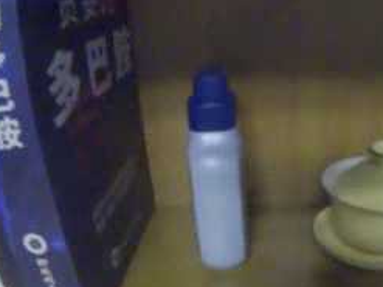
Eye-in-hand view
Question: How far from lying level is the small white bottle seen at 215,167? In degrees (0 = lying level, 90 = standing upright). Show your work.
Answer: Ends: lower 221,268; upper 212,65
Axis, upper to lower (right, down, forward): [0.05, 0.99, 0.15]
Up: [-0.10, -0.93, -0.35]
Result: 78°

